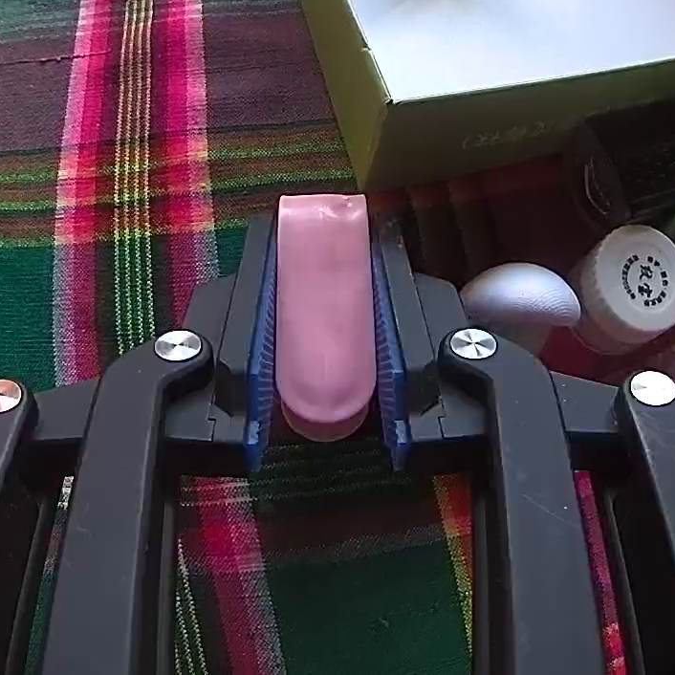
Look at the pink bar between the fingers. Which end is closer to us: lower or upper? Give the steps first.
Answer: Ends: lower <323, 440>; upper <326, 195>
Axis, upper to lower (right, down, forward): [0.00, 0.98, -0.19]
Result: The lower end
